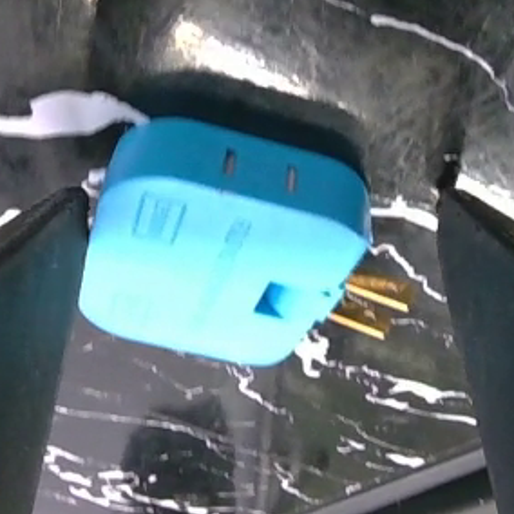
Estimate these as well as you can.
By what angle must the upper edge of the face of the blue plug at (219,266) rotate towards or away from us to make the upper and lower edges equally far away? Turn it 54° away from us.
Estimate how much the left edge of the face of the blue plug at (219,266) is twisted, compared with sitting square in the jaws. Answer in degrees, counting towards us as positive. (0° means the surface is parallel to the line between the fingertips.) -4
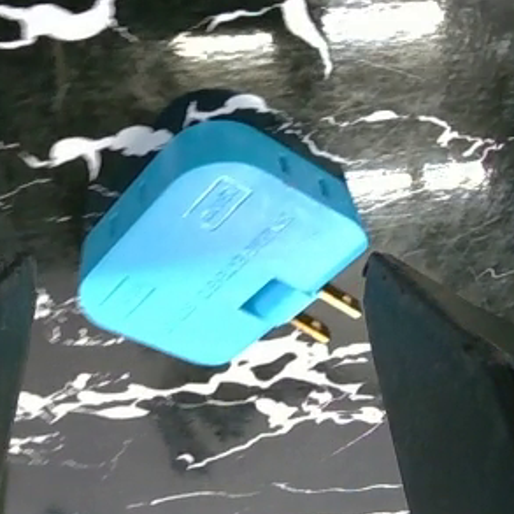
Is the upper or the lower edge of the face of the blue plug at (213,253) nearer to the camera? Upper.
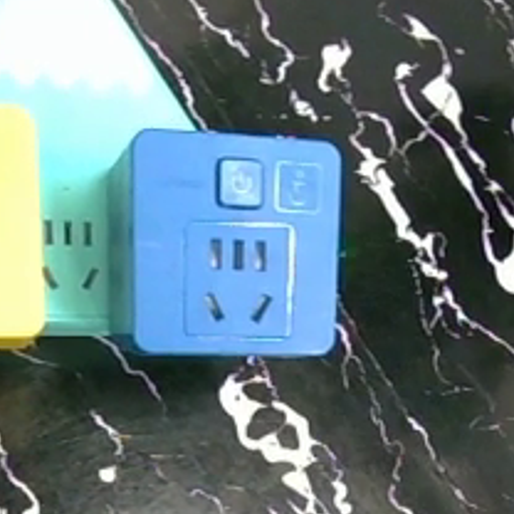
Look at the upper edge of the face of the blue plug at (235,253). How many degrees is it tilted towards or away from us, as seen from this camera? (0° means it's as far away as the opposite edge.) 4° away.
